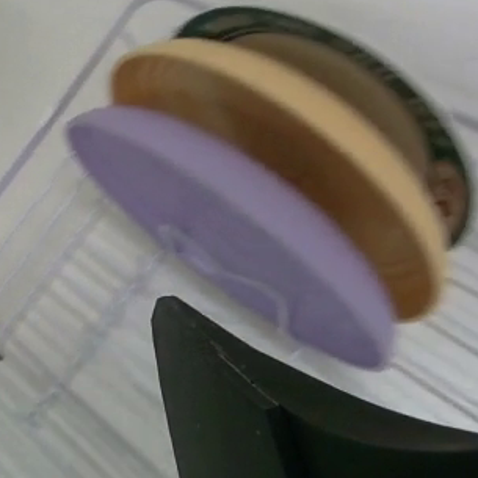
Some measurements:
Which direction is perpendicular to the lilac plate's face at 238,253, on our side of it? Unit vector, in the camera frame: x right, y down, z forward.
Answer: [-0.60, 0.77, -0.22]
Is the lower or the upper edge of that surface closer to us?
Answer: the upper edge
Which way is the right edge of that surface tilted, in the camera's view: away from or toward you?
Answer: toward me
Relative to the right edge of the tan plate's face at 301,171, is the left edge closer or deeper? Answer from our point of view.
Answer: deeper
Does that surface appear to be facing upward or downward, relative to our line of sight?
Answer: downward
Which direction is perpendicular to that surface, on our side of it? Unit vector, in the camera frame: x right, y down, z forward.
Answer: [-0.61, 0.70, -0.36]
